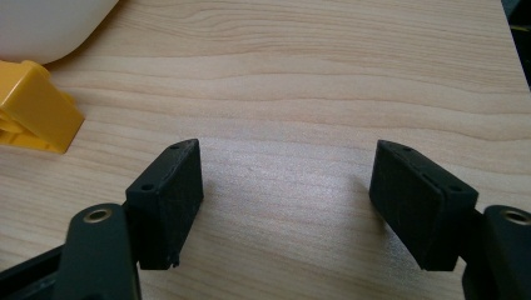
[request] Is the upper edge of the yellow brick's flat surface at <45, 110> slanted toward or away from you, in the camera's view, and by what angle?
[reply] toward by 7°
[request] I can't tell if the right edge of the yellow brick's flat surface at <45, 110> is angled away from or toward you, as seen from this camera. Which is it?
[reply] away
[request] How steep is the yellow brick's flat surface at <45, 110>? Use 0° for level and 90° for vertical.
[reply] 90°
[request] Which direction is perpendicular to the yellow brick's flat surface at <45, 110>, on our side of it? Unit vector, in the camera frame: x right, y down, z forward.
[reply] [0.99, 0.13, -0.06]
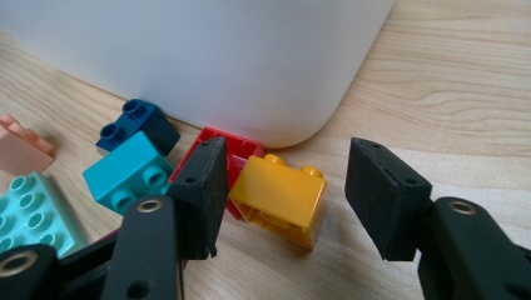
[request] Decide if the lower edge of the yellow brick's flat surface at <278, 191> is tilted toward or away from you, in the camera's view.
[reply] toward
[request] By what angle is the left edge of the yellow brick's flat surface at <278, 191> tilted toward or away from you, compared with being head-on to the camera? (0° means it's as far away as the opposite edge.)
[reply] away by 8°
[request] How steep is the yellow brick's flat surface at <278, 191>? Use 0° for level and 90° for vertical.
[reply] 1°
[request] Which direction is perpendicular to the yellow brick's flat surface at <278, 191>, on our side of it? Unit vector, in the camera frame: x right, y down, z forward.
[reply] [-0.17, -0.53, -0.83]
